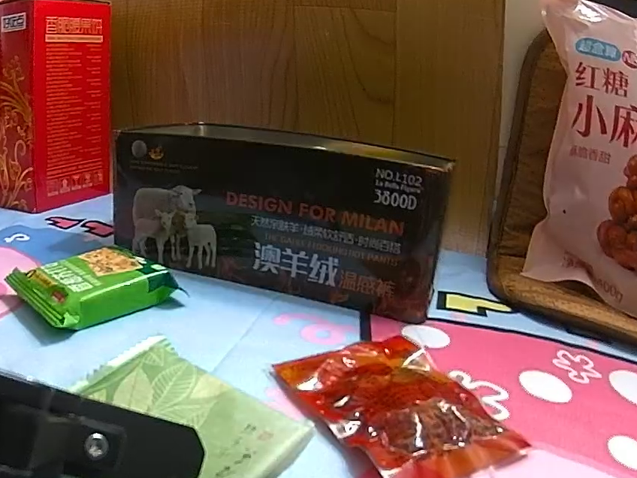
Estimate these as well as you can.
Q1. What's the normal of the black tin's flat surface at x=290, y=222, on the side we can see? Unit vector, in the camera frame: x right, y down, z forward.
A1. x=-0.27, y=0.21, z=-0.94

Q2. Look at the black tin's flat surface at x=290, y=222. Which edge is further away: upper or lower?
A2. The lower edge.

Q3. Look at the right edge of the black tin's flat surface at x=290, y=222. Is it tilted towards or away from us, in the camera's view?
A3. Towards us.

